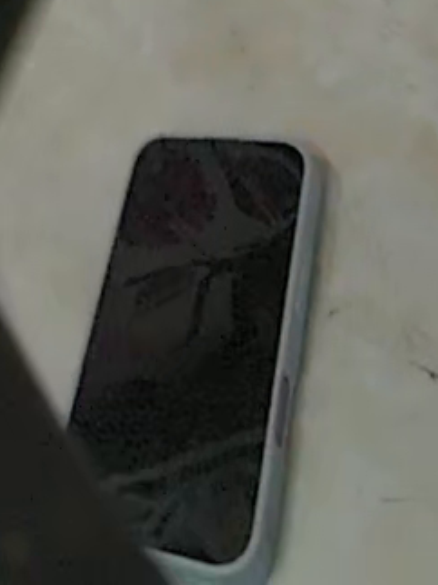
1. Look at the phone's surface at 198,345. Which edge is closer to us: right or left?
The right edge
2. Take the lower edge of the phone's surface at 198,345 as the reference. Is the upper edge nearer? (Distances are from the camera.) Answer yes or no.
No
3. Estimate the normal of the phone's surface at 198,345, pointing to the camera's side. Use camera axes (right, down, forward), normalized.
[-0.36, -0.59, -0.73]
